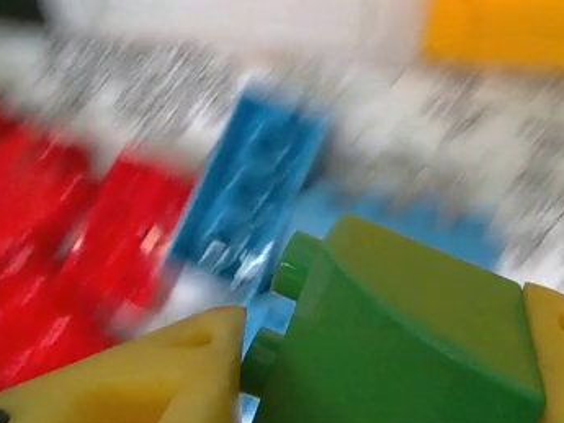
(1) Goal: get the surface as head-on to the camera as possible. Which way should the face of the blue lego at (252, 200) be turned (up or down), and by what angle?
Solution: Turn it down by 6°.
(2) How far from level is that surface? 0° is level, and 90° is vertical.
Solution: 5°.
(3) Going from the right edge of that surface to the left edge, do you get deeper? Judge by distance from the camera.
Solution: Yes.
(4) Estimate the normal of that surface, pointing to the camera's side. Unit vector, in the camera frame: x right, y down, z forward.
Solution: [-0.29, -0.08, -0.95]
